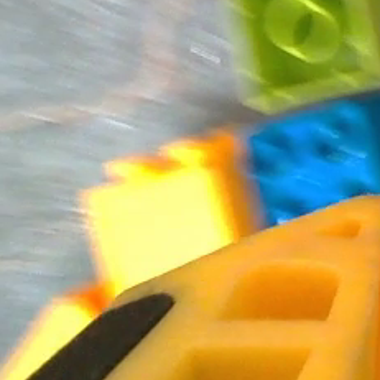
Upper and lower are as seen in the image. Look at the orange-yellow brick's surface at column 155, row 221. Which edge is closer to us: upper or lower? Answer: The upper edge
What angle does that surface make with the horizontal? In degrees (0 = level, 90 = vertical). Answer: 1°
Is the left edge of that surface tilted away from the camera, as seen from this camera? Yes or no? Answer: Yes
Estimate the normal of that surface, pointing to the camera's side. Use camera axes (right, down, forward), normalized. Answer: (-0.57, 0.24, -0.79)
